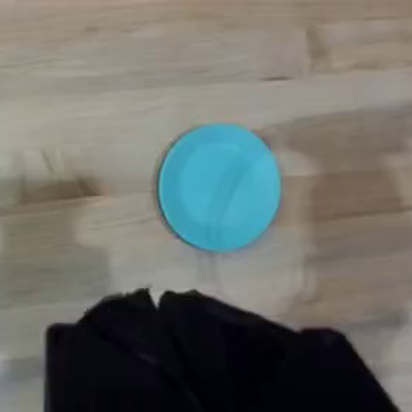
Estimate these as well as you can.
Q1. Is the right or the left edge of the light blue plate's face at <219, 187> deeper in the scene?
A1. Right.

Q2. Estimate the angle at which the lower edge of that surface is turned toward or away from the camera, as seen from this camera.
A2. Toward by 6 degrees.

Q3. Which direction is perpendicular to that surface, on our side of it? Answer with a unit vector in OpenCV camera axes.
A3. (0.40, -0.06, -0.92)

